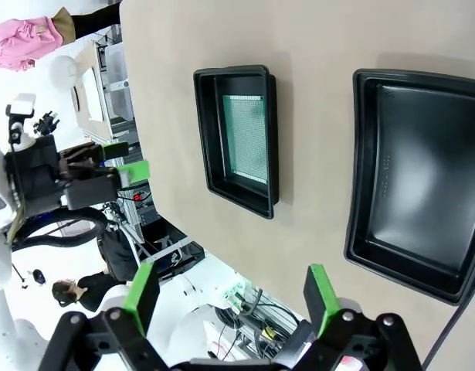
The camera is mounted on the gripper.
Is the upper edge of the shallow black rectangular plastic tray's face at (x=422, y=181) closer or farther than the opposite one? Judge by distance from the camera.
Closer.

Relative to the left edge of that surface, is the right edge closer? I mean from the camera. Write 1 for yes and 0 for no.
1

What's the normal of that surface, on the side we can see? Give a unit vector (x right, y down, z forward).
x=-0.73, y=0.33, z=-0.59

